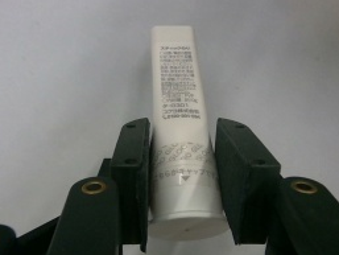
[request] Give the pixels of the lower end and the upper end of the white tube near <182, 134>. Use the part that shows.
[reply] <191, 239> and <172, 25>
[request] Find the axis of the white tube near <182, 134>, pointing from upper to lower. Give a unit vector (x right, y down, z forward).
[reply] [0.06, 0.84, -0.55]
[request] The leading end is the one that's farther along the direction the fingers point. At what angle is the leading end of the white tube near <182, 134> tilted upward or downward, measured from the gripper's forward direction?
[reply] Upward by 45°.
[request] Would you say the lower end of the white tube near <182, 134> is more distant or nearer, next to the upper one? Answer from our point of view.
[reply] Nearer.
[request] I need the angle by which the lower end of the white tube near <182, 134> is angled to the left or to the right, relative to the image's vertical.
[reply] To the right by 5°.
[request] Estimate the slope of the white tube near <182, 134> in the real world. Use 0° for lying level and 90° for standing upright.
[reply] 3°.
